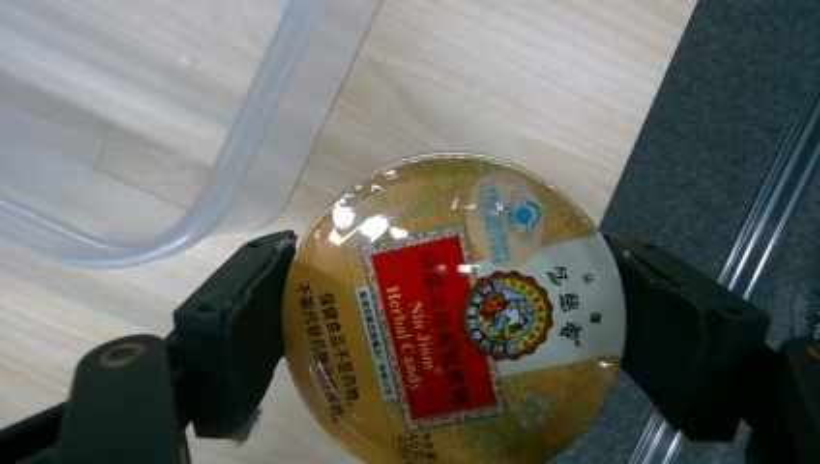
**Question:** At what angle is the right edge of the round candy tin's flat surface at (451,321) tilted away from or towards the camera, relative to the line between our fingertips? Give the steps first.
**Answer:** Normal (right, down, forward): (0.00, 0.05, -1.00)
Line between the fingertips: (1.00, 0.01, 0.01)
Result: 0 deg.

